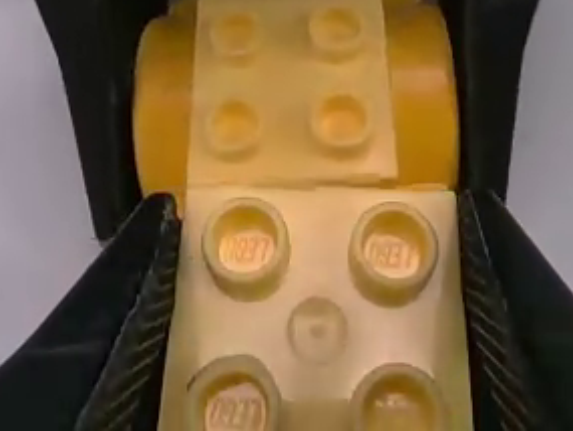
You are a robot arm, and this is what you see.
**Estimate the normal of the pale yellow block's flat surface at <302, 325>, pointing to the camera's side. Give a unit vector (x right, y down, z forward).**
[0.04, -0.32, -0.95]

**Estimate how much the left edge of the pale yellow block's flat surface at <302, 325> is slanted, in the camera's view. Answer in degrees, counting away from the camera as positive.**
-3

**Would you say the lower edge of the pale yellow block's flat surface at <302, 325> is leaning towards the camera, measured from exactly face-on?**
Yep

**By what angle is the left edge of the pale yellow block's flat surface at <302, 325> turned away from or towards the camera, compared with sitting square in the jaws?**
Towards by 4 deg

